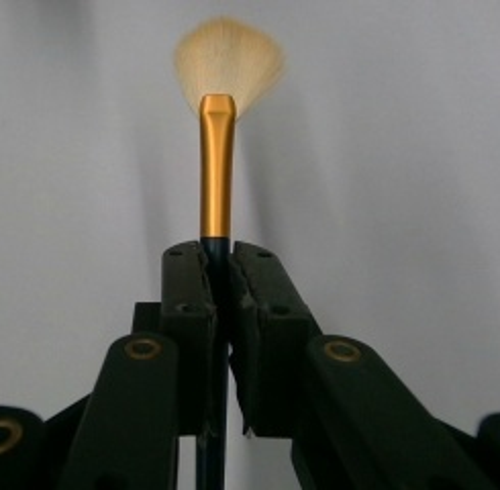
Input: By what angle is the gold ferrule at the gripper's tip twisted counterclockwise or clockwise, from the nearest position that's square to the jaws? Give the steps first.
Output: Ends: upper (217, 94); lower (219, 235)
Axis, lower to upper (right, down, forward): (-0.01, -1.00, -0.05)
Fingers: (-0.17, -0.31, 0.94)
Result: CCW by 1°
